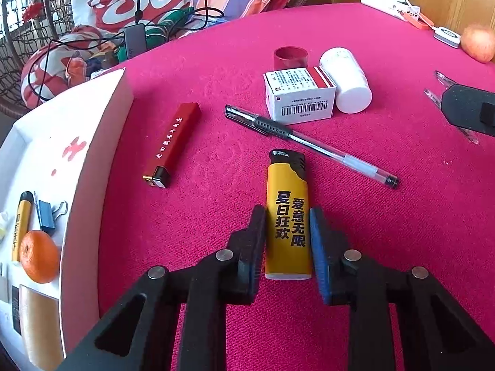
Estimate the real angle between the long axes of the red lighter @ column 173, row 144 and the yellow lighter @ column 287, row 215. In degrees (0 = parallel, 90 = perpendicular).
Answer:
5 degrees
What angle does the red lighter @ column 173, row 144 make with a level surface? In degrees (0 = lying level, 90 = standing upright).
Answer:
0 degrees
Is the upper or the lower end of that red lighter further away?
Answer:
the upper end
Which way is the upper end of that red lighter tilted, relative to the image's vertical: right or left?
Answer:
right
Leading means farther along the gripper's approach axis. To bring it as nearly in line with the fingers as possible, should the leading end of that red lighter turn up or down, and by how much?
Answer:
turn it down by 38 degrees
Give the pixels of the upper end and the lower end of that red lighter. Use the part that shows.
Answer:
column 195, row 101 and column 154, row 187
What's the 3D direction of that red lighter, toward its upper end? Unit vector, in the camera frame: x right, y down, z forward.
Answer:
[0.17, -0.86, 0.48]
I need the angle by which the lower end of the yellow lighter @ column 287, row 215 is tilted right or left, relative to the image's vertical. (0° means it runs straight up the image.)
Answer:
right by 1 degree
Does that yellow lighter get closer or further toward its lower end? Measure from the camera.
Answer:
closer
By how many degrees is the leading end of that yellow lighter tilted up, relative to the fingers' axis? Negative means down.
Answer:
38
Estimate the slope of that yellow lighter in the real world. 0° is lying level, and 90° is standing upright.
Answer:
1 degree
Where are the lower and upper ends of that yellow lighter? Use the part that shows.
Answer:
column 288, row 280 and column 286, row 149
